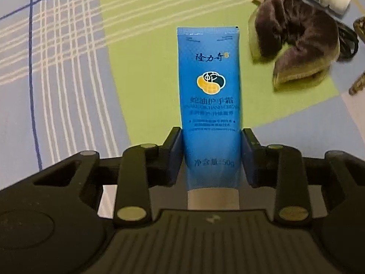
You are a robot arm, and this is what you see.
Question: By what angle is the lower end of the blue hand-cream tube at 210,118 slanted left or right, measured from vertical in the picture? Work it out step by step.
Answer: Ends: lower 213,209; upper 207,26
Result: Right by 2°

